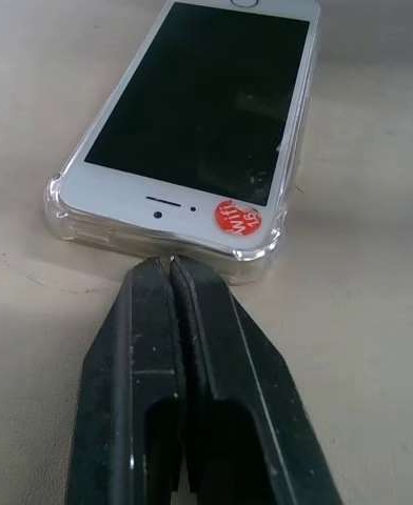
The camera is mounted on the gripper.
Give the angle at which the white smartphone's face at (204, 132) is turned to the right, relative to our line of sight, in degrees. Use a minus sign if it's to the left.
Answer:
9
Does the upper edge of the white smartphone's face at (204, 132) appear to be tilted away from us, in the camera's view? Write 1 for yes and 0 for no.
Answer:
1
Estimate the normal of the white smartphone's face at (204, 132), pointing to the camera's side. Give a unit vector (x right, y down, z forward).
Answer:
(0.12, -0.53, -0.84)
